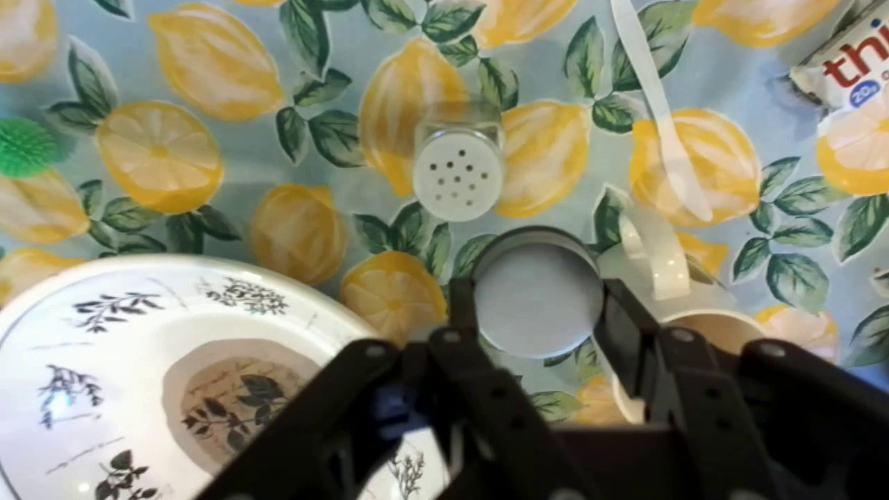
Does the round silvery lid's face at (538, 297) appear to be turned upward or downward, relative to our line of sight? downward
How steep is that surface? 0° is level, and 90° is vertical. 13 degrees
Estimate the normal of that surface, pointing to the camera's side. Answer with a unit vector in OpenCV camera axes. x=-0.08, y=0.16, z=-0.98
